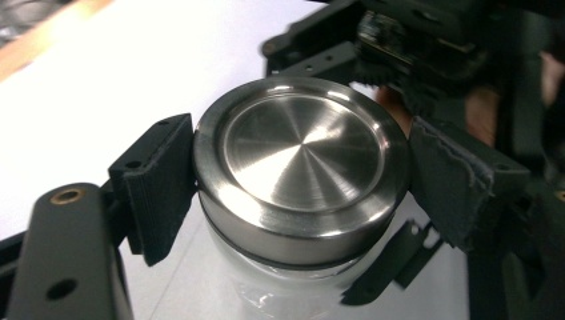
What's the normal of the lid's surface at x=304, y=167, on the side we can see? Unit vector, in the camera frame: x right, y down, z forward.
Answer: (0.04, -0.56, -0.83)
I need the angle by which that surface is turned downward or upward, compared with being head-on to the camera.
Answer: Upward by 33 degrees
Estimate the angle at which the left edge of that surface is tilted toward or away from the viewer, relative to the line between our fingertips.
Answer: Toward the viewer by 2 degrees
